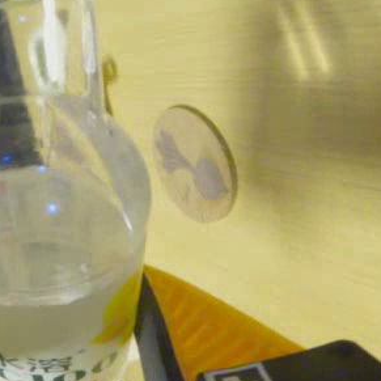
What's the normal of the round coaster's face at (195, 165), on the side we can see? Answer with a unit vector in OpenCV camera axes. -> x=-0.76, y=0.36, z=-0.54
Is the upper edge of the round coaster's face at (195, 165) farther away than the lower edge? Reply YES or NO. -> NO
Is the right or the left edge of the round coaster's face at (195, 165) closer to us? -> The right edge
